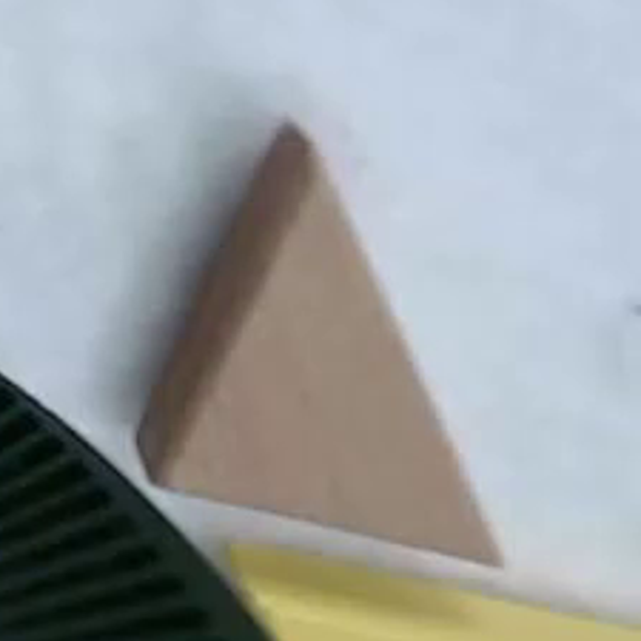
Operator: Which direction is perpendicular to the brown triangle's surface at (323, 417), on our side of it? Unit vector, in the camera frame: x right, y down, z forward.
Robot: x=0.27, y=0.47, z=-0.84
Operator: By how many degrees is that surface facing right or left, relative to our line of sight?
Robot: right by 18°
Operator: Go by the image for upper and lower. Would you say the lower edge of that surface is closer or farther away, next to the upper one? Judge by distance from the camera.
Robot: farther away
